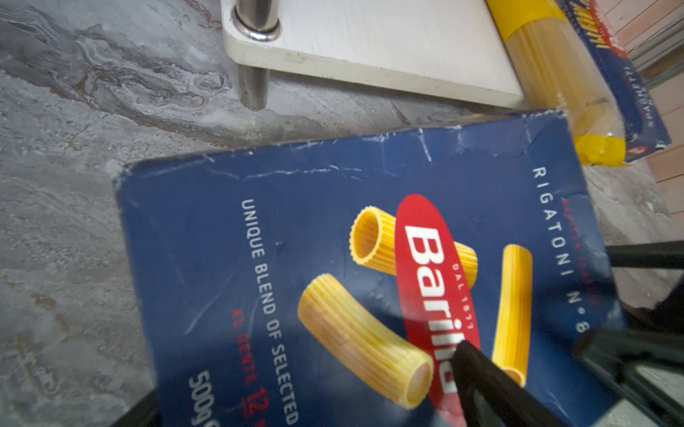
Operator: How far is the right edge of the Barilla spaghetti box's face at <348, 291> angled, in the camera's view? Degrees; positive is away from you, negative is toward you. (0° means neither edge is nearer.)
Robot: 22
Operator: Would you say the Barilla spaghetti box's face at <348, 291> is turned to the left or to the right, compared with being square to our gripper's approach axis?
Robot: Right
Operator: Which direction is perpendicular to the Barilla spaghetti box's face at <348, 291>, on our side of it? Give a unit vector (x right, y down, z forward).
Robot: (0.34, -0.20, -0.92)
